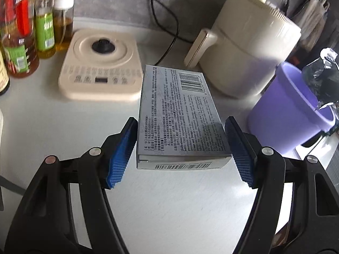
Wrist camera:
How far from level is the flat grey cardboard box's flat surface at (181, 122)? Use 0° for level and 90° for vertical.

11 deg

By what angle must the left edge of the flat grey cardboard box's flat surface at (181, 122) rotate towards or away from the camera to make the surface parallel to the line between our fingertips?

turn it away from the camera by 10 deg

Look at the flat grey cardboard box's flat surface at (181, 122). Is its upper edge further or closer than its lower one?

further

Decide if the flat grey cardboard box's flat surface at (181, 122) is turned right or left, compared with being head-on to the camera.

right

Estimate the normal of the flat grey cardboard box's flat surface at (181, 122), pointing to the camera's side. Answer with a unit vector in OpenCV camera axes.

[0.15, -0.60, -0.78]

